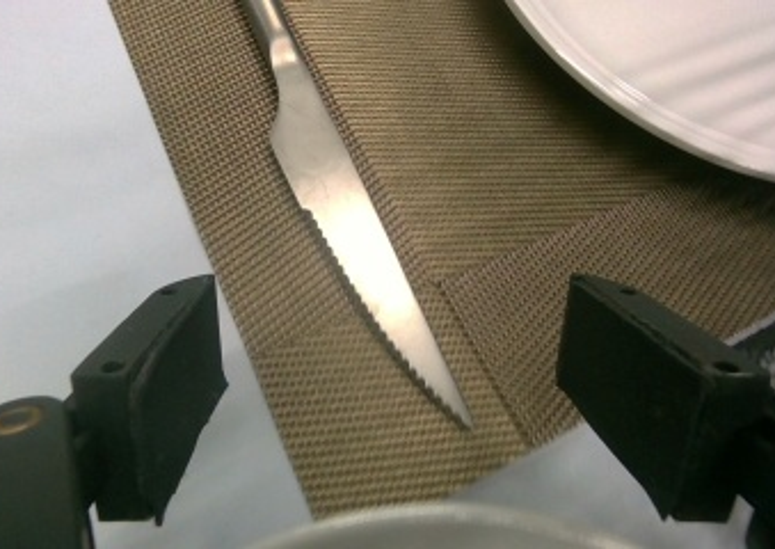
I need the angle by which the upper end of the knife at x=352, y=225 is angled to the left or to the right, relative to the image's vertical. 26 degrees left.
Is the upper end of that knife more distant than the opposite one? Yes.
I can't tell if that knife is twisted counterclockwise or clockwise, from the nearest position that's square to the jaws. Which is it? CCW.
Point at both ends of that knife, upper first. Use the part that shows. x=244, y=1 and x=452, y=435
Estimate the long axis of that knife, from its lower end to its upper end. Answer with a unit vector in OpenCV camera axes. [-0.42, -0.88, 0.22]
